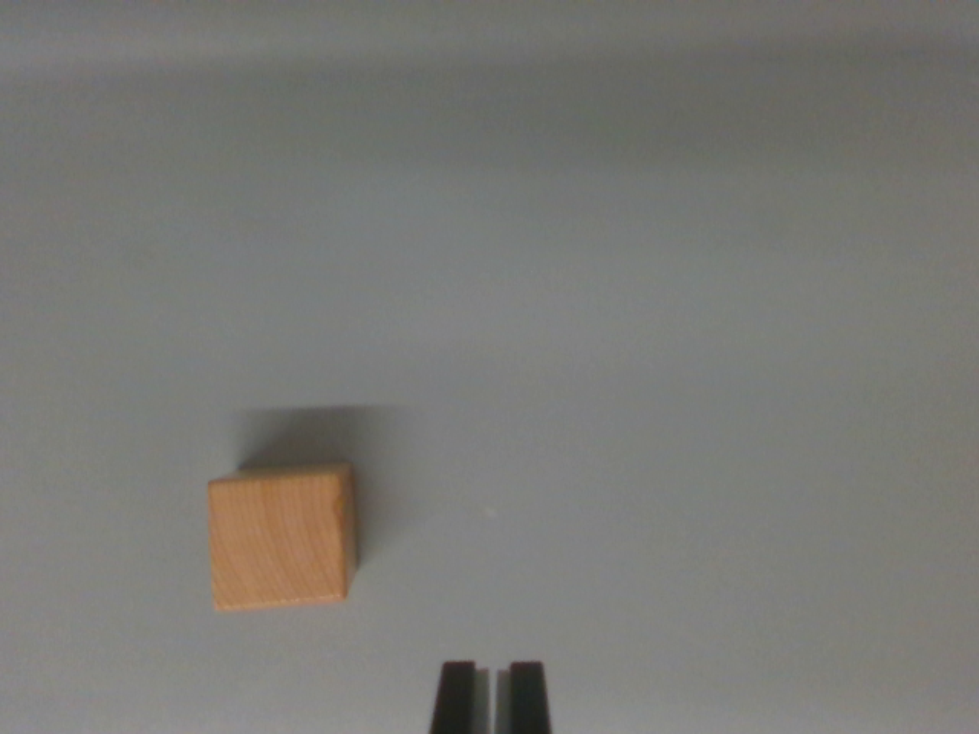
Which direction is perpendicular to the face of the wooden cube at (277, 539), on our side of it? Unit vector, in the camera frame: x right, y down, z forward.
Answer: (0.06, -0.04, -1.00)
